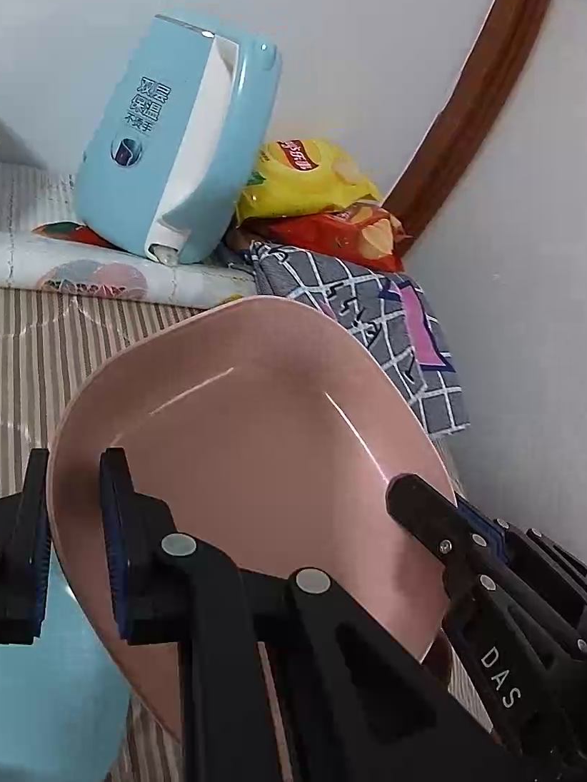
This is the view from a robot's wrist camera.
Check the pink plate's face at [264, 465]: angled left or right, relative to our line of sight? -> Right
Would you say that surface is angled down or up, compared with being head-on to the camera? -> Up
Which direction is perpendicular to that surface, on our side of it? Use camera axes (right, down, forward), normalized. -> [0.57, -0.36, -0.74]
